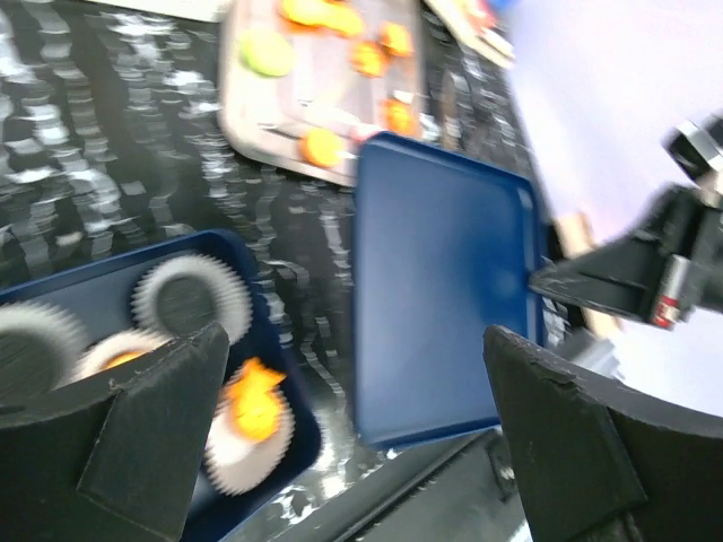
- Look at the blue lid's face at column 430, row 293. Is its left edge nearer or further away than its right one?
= nearer
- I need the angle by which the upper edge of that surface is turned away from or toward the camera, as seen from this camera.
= 4° away
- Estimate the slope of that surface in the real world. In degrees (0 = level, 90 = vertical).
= 8°
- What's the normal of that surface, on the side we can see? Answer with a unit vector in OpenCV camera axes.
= [0.59, -0.08, -0.80]
